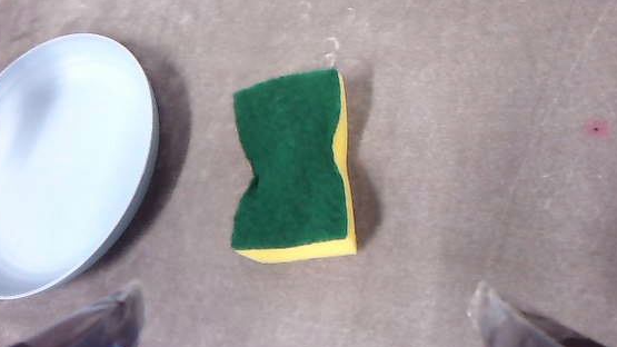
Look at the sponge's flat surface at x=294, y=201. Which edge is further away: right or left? The left edge.
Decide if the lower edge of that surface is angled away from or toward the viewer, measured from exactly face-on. Toward the viewer.
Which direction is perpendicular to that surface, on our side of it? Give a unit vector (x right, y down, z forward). [-0.43, -0.37, -0.82]
